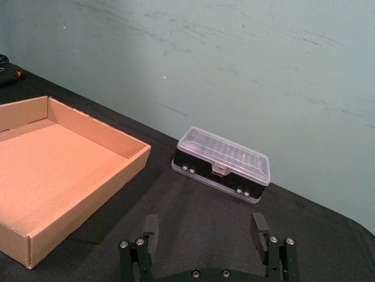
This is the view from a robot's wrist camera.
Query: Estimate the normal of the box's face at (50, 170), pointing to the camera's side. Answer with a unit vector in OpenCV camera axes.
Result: (0.32, -0.84, -0.44)
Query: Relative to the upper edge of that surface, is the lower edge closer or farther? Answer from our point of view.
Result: Closer.
